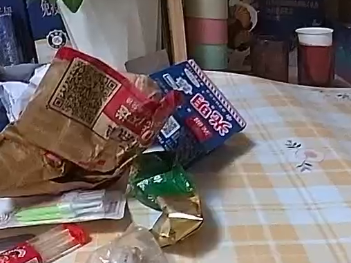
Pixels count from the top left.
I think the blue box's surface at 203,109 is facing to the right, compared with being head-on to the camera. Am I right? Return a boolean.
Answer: True
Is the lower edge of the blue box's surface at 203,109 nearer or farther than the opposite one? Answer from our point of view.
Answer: Nearer
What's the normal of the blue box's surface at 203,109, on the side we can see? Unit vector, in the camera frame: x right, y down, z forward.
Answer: (0.58, -0.52, -0.63)
